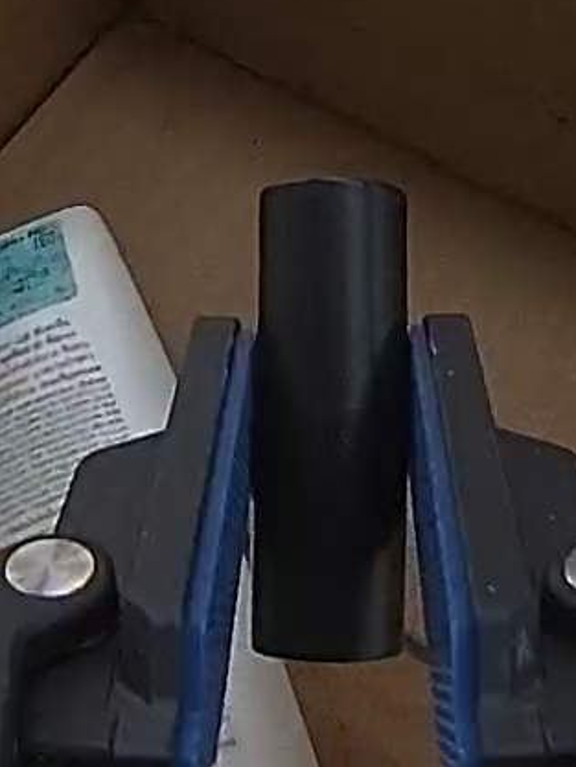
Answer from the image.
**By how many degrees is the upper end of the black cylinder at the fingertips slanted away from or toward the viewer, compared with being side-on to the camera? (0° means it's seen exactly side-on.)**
4 deg away

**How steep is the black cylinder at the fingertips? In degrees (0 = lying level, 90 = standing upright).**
13 deg

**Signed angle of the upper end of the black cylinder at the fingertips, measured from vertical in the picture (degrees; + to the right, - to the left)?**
2

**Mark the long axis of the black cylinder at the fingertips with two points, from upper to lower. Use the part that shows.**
(337,176) and (320,664)

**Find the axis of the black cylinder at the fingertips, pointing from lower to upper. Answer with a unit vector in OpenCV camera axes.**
[0.04, -0.99, 0.09]

